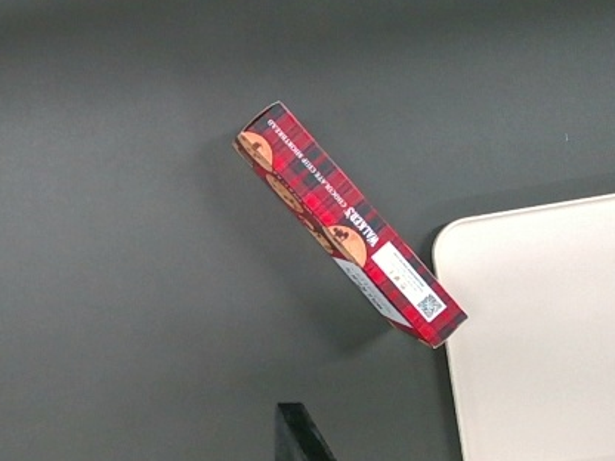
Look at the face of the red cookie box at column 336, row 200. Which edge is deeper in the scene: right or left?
Right

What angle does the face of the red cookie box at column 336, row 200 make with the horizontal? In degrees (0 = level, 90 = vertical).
7°

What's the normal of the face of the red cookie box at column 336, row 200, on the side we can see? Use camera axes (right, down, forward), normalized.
x=0.12, y=0.04, z=-0.99

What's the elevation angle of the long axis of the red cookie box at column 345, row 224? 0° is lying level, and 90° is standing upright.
4°

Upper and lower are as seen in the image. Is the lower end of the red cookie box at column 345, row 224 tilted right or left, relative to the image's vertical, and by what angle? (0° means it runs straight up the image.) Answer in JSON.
{"direction": "right", "degrees": 40}

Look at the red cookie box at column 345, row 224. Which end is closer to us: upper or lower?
Upper

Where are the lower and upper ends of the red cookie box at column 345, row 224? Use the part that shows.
column 444, row 343 and column 255, row 116

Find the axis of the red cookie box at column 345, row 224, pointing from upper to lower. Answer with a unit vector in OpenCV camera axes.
x=0.62, y=0.78, z=0.10

